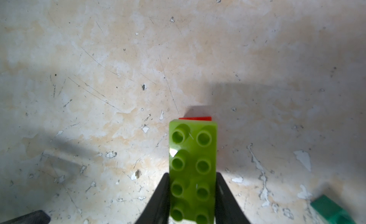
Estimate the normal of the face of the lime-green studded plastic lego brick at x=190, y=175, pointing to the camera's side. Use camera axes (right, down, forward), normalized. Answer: [-0.18, 0.09, -0.98]
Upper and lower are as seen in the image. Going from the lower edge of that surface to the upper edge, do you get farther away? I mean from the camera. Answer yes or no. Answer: no
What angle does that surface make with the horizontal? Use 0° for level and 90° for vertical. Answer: 6°
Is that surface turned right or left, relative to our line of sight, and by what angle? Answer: left by 8°
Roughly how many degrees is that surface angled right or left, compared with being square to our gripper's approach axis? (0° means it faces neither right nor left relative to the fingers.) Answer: left by 8°
